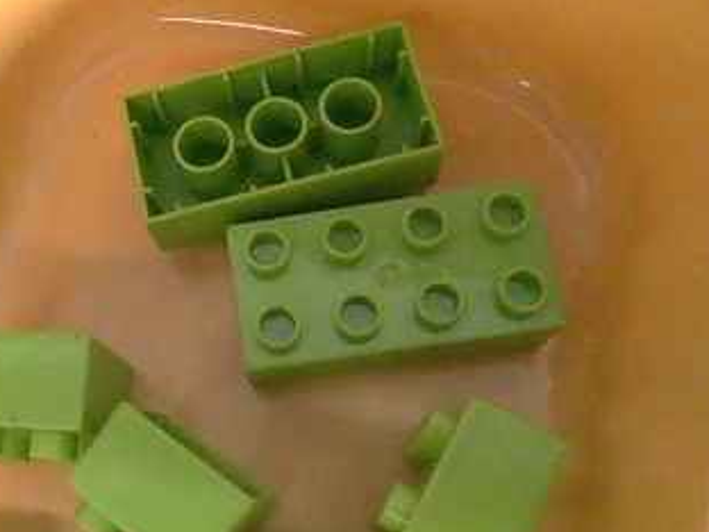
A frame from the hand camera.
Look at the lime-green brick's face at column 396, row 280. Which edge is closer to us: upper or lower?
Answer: lower
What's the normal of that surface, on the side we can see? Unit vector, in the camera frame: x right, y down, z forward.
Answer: [0.04, -0.25, -0.97]
